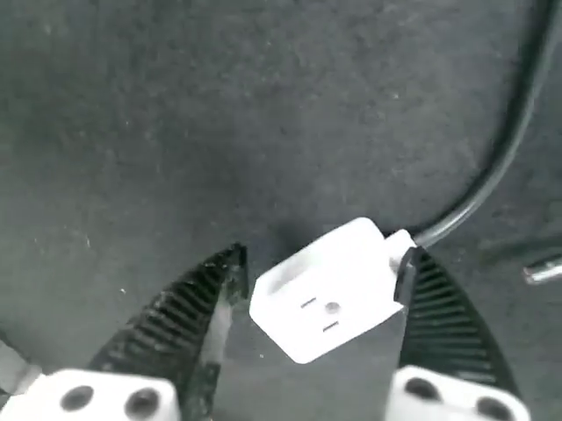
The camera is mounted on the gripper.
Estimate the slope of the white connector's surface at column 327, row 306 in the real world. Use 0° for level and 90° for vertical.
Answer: 5°
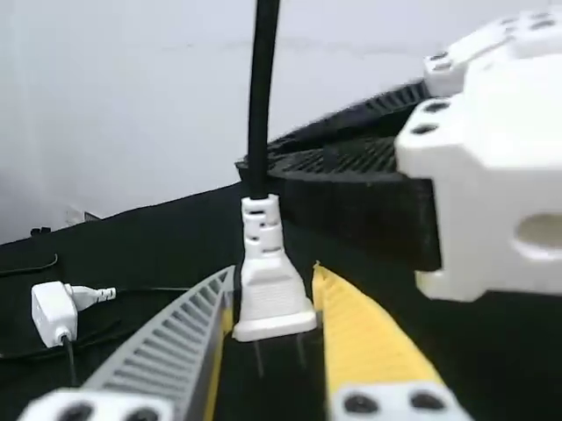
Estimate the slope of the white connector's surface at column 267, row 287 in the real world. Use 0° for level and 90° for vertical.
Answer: 73°
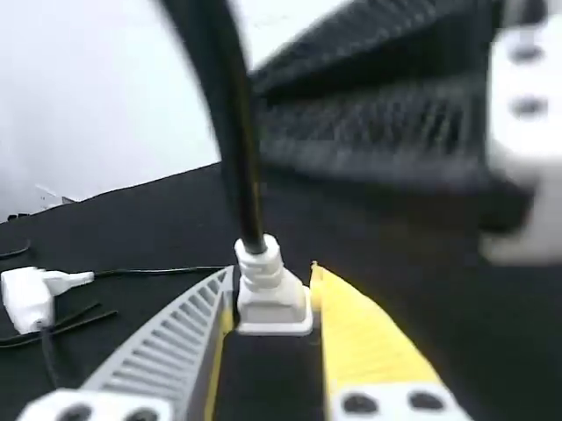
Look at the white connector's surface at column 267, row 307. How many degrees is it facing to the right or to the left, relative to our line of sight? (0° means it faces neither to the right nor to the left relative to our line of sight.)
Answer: 2° to the left
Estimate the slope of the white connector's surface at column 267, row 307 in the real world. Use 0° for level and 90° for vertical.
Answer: 90°
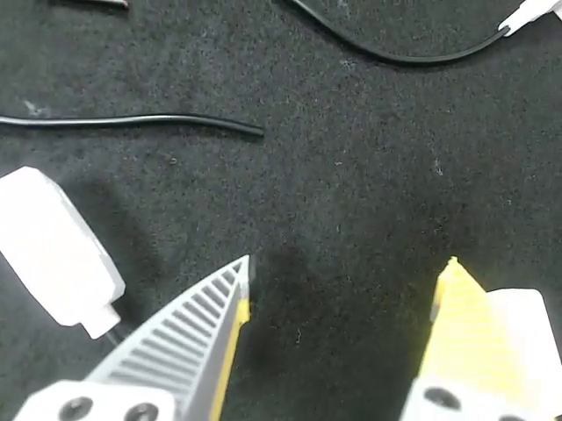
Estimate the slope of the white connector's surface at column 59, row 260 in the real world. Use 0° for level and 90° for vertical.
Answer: 7°
